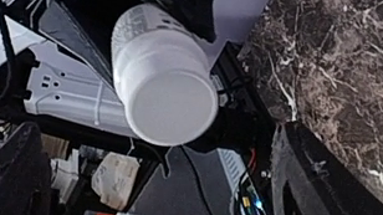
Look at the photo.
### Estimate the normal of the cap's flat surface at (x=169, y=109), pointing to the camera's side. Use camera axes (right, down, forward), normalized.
[0.18, 0.51, -0.84]

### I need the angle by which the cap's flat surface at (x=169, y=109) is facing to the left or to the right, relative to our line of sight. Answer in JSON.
{"direction": "right", "degrees": 9}

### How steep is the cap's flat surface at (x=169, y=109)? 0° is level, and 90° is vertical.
85°

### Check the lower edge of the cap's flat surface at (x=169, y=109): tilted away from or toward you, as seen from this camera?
Away

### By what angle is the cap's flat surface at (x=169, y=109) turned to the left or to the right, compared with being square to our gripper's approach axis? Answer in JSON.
{"direction": "right", "degrees": 7}

